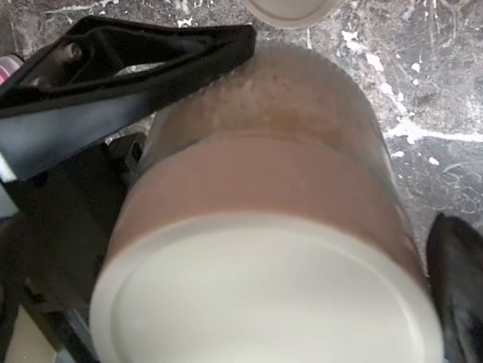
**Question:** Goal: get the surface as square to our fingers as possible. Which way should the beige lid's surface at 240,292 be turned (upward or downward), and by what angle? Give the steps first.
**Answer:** Normal (right, down, forward): x=-0.07, y=0.73, z=-0.68
Fingers: x=-0.02, y=-0.75, z=0.66
Result: Turn it down by 1°.

